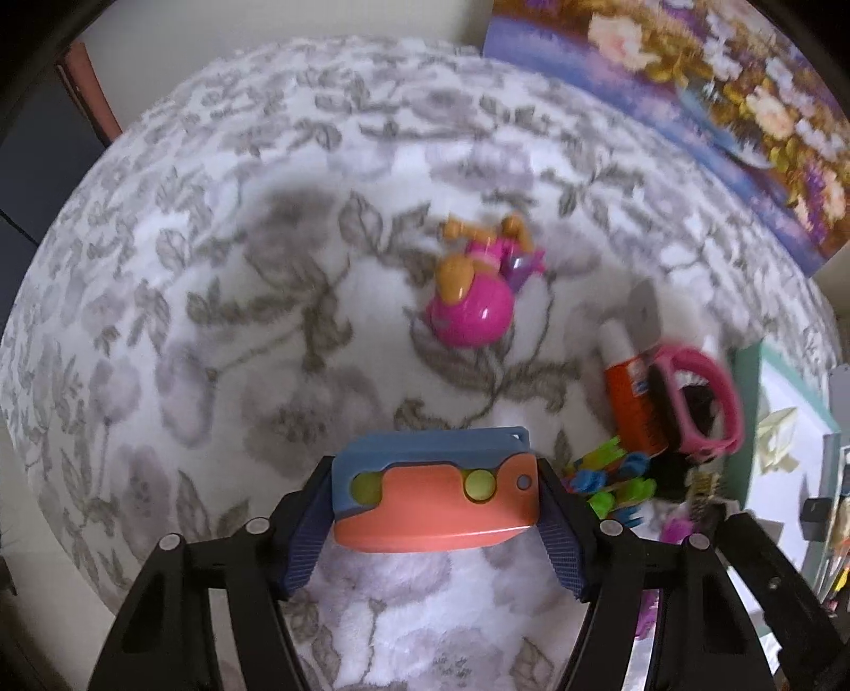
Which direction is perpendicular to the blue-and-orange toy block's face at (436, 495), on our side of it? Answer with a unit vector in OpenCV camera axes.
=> [-0.01, -0.38, -0.92]
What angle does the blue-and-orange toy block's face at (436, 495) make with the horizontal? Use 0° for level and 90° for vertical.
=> 5°
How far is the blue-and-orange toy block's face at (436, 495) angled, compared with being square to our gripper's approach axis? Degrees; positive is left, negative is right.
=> 1
